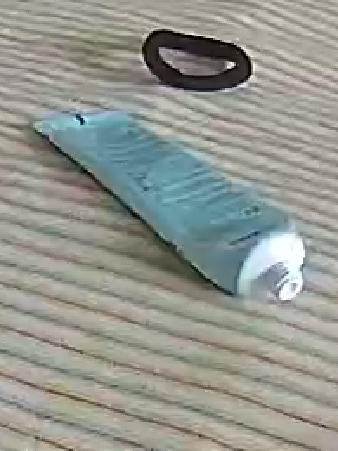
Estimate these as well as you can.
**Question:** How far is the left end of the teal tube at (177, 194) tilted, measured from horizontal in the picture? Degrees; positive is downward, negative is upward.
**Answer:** -36

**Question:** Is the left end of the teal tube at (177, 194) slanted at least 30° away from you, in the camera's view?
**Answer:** yes

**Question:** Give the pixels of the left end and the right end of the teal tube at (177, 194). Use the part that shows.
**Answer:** (46, 106) and (303, 289)

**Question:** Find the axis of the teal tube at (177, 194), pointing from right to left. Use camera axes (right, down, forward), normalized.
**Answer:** (-0.59, -0.45, 0.67)

